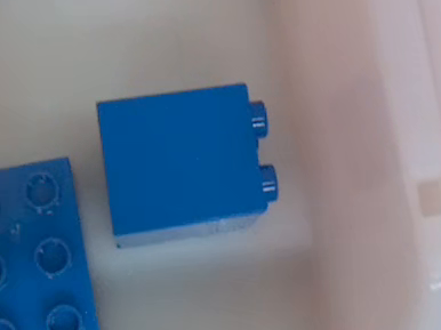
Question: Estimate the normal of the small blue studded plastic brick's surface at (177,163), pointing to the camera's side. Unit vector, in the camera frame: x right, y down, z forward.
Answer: [0.08, -0.18, -0.98]

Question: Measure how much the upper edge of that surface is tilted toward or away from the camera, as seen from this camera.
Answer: Away from the camera by 11 deg

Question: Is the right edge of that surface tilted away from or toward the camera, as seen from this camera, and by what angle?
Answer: Away from the camera by 1 deg

